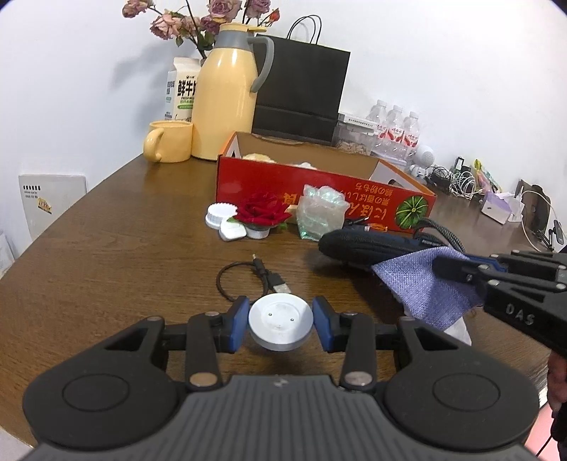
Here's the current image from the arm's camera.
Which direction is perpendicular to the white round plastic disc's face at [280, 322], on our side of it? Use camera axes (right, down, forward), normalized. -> x=-0.01, y=-0.81, z=-0.59
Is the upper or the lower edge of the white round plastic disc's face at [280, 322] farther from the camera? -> Upper.
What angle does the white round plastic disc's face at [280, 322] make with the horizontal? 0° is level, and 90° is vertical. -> 13°.
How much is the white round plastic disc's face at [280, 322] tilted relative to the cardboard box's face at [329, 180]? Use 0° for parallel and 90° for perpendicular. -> 86°.
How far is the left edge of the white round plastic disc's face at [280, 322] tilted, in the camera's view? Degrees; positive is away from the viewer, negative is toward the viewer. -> 1
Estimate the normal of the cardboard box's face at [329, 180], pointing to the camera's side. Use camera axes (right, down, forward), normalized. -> x=0.08, y=0.53, z=-0.84
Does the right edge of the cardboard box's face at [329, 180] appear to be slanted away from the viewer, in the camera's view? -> Yes.
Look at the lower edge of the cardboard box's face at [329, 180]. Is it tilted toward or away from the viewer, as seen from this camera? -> Away.
